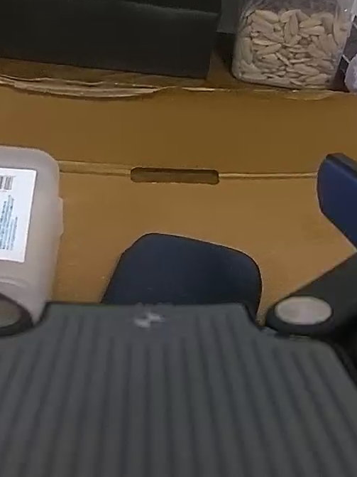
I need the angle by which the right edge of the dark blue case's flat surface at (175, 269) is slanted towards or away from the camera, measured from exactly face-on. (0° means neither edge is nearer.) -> Away from the camera by 6°.
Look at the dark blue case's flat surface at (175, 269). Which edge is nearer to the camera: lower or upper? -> The lower edge.
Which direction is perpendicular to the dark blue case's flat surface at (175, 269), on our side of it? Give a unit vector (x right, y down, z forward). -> (0.08, -0.71, -0.70)
